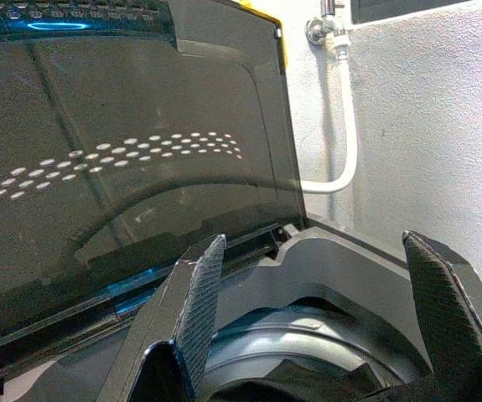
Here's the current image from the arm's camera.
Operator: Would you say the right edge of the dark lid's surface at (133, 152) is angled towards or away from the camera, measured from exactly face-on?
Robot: away
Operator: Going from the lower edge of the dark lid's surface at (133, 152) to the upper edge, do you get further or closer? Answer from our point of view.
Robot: closer
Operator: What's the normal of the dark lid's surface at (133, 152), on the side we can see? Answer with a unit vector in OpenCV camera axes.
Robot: (0.53, 0.25, -0.81)
